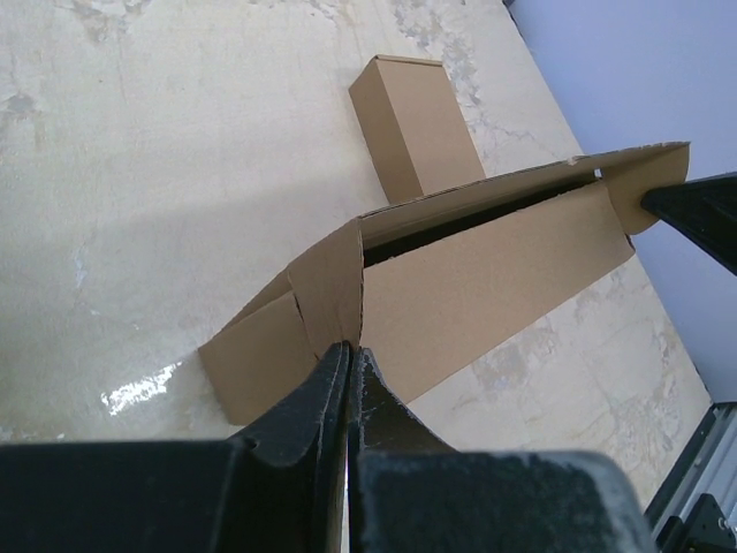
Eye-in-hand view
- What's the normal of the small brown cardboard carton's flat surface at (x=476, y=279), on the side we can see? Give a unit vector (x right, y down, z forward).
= x=0.53, y=-0.22, z=-0.82
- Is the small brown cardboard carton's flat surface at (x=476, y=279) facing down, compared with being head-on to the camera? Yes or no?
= No.
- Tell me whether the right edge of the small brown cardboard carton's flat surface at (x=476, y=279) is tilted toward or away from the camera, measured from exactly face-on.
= Away.
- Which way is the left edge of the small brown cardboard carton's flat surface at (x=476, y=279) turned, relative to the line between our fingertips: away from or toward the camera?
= Toward.
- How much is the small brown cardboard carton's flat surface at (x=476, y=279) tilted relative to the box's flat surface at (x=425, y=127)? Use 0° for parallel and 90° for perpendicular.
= 5°.
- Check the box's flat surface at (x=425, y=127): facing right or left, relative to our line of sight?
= Right.
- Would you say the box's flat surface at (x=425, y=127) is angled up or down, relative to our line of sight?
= Up.
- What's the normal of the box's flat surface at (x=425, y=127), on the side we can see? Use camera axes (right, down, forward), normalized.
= x=0.48, y=-0.29, z=-0.83
